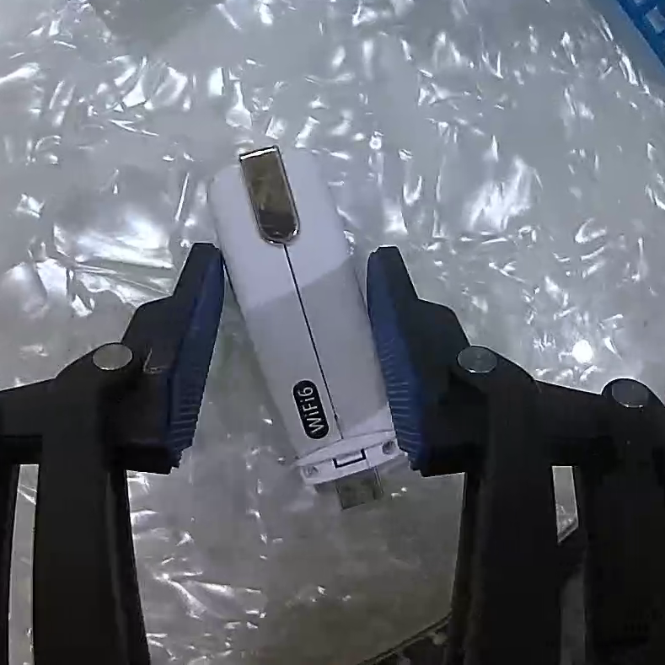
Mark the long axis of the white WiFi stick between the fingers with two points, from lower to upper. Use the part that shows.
x=367, y=501 and x=251, y=150
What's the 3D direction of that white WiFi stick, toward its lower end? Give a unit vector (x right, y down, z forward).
[0.31, 0.94, 0.11]
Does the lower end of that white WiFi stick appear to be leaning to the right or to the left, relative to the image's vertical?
right
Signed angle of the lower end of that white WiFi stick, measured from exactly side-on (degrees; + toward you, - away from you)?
-5
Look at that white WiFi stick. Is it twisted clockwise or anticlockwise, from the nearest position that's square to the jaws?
anticlockwise
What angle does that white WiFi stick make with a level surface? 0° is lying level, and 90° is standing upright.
2°
